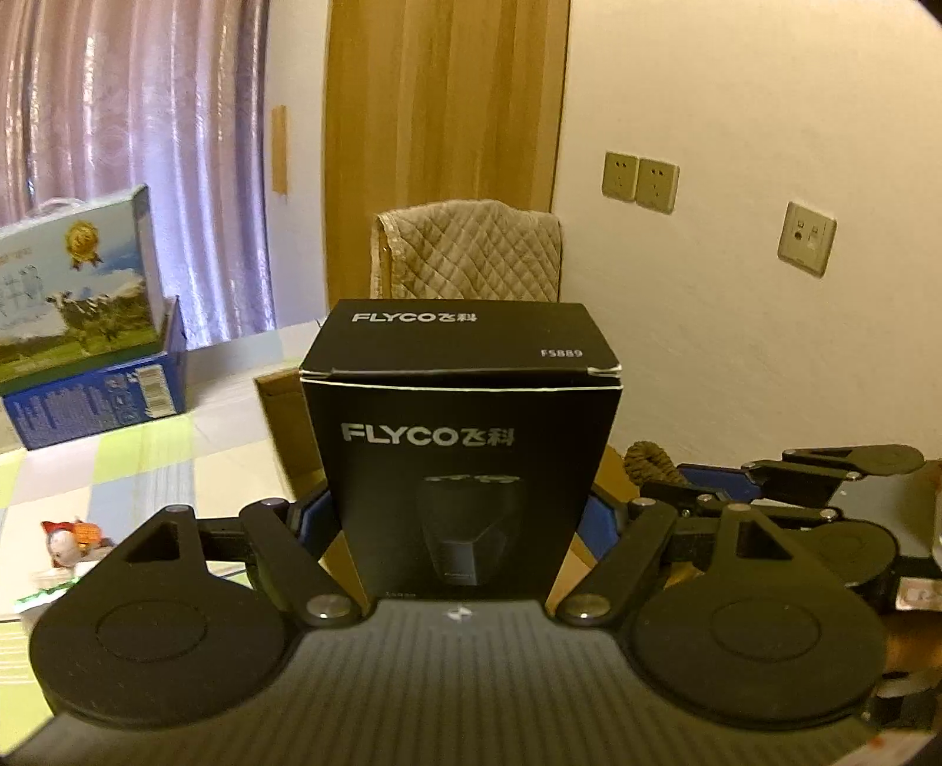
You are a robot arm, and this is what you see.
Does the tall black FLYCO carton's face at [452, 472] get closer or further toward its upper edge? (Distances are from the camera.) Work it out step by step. Normal (right, down, forward): x=0.02, y=0.51, z=-0.86
Result: closer
